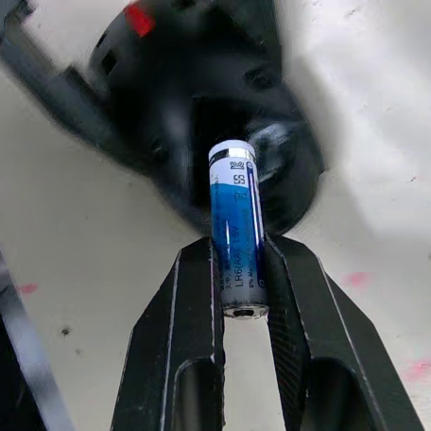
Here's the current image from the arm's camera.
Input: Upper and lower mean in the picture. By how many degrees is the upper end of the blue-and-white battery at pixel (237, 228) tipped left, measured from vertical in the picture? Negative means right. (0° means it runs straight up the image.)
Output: 5
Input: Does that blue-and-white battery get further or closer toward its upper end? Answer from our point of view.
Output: further
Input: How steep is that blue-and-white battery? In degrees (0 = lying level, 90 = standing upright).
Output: 27°
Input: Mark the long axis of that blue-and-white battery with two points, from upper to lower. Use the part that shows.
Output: (229, 140) and (245, 317)
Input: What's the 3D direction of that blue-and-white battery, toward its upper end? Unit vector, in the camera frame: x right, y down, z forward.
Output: x=-0.04, y=-0.81, z=0.59
